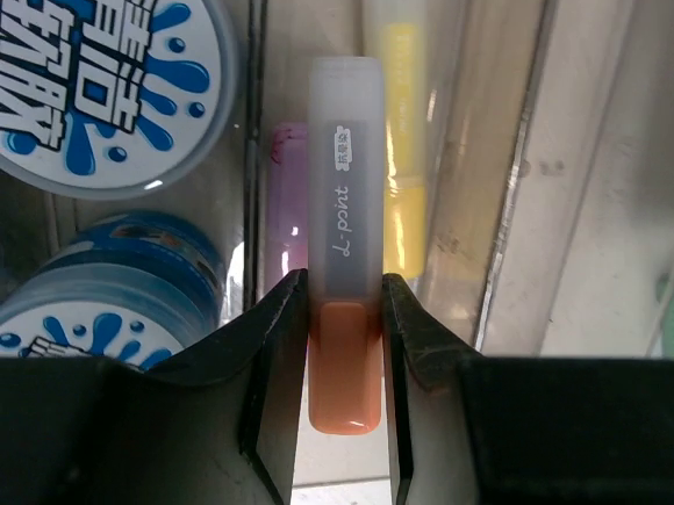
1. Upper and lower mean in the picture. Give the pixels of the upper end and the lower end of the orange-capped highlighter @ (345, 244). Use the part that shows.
(347, 57) and (344, 434)
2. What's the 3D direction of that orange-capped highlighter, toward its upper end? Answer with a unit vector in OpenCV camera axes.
x=0.01, y=-1.00, z=-0.07
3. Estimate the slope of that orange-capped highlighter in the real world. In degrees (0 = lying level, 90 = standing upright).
19°
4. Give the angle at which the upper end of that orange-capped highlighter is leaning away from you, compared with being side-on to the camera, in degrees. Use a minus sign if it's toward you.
-4
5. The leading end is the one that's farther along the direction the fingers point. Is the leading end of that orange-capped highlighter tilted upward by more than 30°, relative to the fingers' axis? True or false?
true
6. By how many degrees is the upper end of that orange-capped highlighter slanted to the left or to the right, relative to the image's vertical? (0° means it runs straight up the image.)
0°
